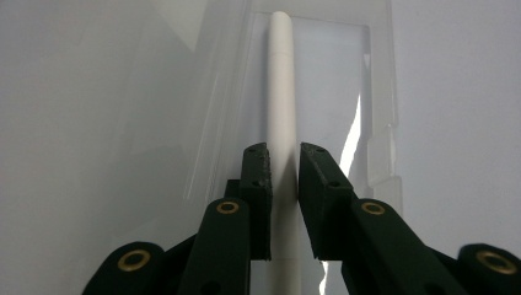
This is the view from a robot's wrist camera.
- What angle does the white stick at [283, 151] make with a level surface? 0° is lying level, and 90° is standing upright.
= 2 degrees
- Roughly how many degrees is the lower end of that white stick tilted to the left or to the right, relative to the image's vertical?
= right by 1 degree
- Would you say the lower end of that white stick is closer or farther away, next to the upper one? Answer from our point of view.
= closer
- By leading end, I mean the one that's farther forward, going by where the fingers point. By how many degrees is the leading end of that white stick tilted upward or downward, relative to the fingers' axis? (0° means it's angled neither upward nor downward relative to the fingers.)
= up by 52 degrees
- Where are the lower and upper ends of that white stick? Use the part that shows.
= [286, 294] and [279, 11]
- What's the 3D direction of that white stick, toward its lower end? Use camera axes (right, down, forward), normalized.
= x=-0.01, y=0.93, z=-0.36
